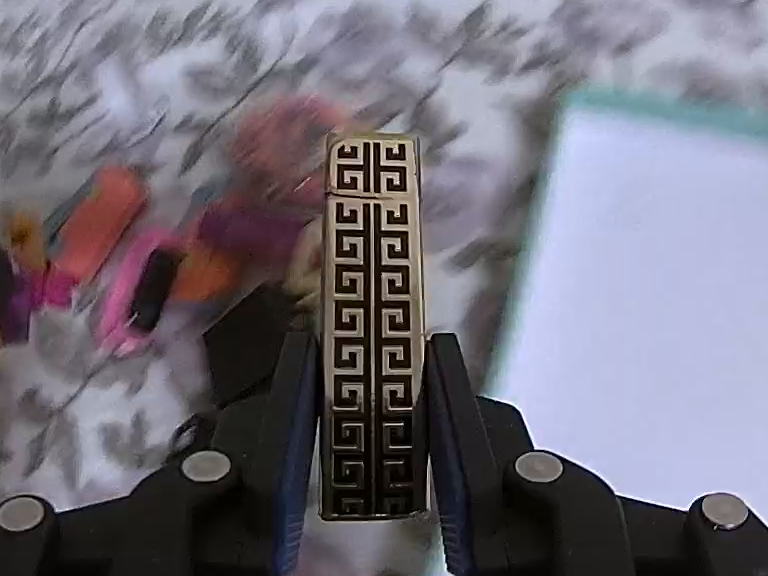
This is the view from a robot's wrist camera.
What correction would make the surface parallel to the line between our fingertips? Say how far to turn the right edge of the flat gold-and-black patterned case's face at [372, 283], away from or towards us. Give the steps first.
Normal (right, down, forward): x=0.06, y=-0.20, z=-0.98
Line between the fingertips: x=1.00, y=0.00, z=0.04
Result: Turn it 1° towards us.
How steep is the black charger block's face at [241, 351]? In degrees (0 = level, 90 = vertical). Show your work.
Normal (right, down, forward): x=-0.65, y=-0.12, z=-0.75
Up: x=-0.20, y=-0.40, z=-0.89
Result: 32°.
